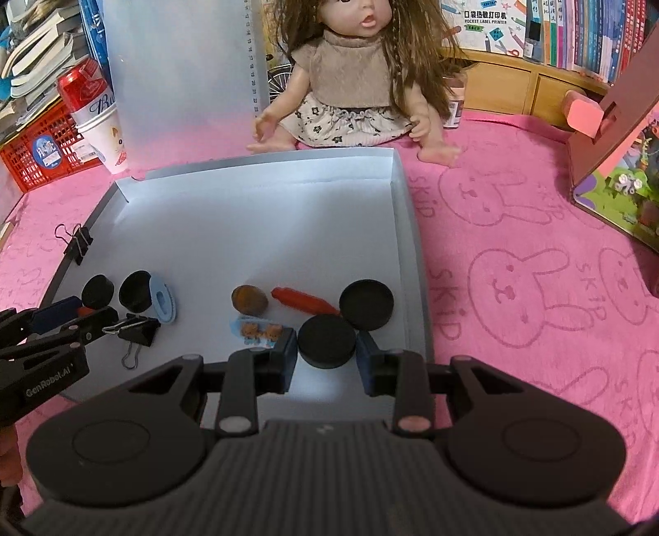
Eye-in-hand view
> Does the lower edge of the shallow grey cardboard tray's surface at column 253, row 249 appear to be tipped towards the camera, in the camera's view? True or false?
true
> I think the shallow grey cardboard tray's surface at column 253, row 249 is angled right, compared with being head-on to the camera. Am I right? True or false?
false
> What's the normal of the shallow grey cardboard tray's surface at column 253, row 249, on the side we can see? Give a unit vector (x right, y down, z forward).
x=-0.09, y=-0.57, z=-0.82
